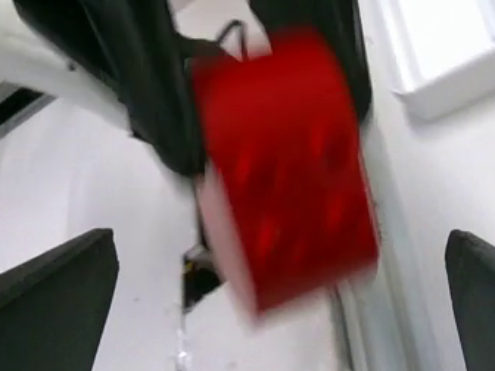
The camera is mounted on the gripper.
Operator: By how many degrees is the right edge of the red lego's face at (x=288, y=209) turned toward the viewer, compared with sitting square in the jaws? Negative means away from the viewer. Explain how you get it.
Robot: Normal (right, down, forward): x=0.18, y=0.19, z=-0.97
Line between the fingertips: x=0.99, y=0.00, z=-0.10
Result: -16
